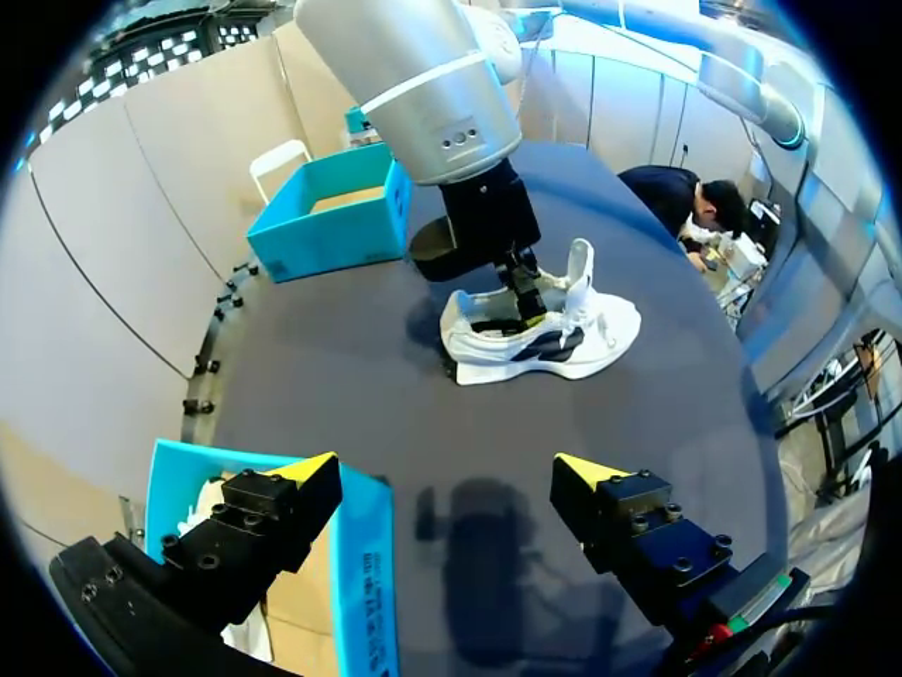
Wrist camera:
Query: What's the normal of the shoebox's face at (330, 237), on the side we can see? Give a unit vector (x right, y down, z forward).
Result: x=0.07, y=0.83, z=-0.56
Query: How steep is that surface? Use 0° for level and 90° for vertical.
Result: 89°
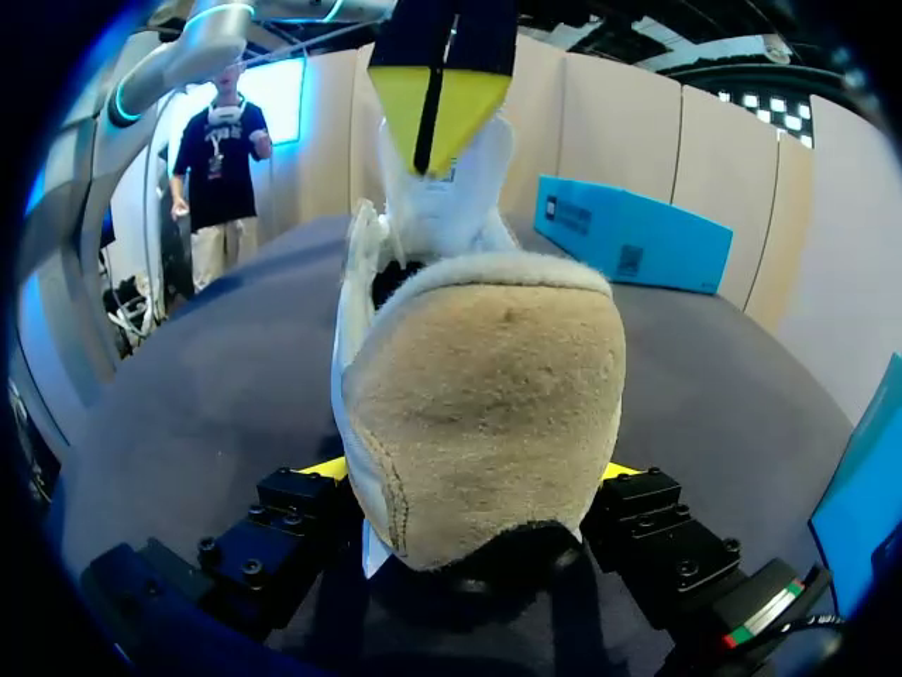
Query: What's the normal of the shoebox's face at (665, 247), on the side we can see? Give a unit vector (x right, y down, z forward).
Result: x=0.07, y=0.53, z=-0.84
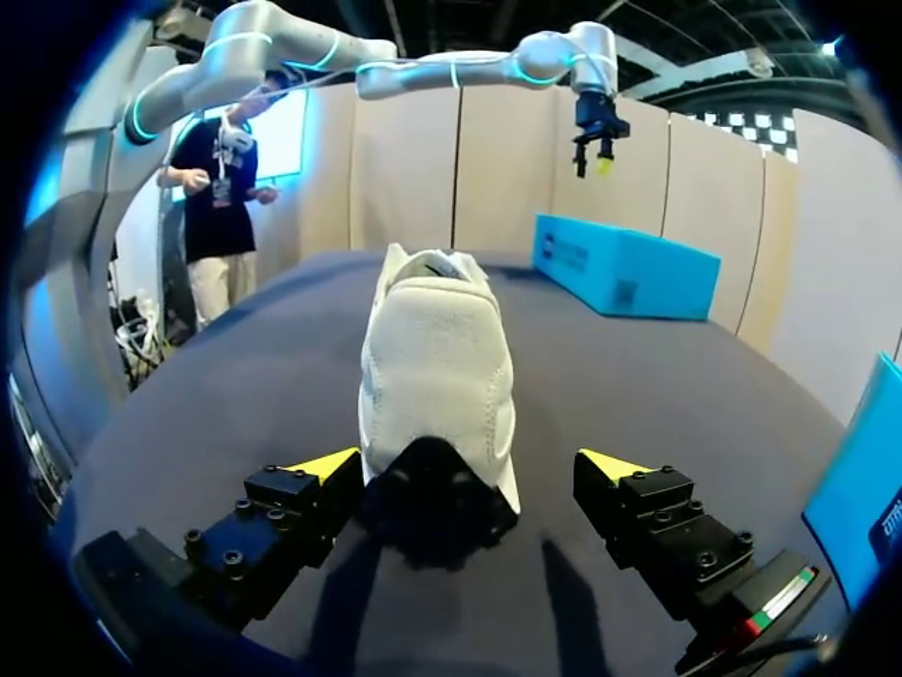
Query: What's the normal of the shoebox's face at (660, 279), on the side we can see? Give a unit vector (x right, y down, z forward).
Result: x=0.08, y=0.44, z=-0.89
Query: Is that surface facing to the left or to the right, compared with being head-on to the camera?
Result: to the right
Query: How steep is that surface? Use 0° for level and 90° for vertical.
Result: 90°
